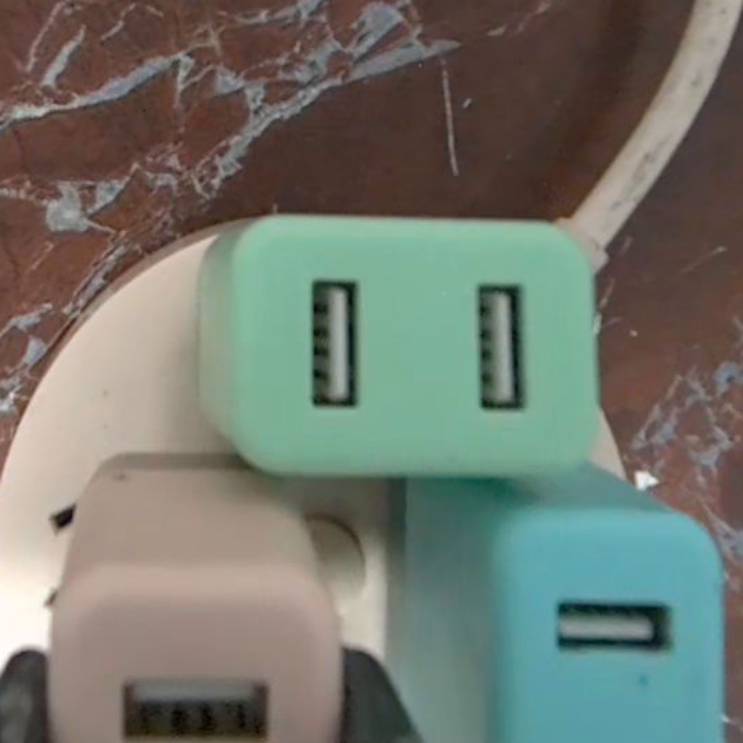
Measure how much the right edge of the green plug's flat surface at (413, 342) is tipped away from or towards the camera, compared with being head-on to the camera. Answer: away by 16 deg
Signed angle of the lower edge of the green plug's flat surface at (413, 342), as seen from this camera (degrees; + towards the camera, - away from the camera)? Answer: -7
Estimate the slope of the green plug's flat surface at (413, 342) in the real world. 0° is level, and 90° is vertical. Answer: 1 deg
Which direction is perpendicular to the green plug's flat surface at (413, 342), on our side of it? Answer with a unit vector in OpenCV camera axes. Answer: (0.24, 0.15, -0.96)
